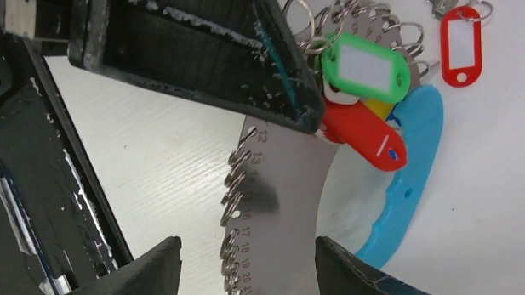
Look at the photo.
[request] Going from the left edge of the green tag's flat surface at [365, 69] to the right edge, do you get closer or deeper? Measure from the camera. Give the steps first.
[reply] Normal (right, down, forward): [0.43, -0.21, -0.88]
Result: Deeper.
